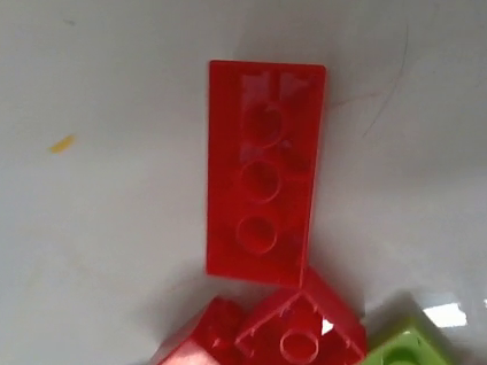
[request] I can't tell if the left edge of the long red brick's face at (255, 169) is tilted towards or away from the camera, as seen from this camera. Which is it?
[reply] away
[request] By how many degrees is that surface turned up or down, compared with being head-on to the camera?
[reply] 10° down
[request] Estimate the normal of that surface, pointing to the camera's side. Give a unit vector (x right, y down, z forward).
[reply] [-0.25, 0.19, -0.95]
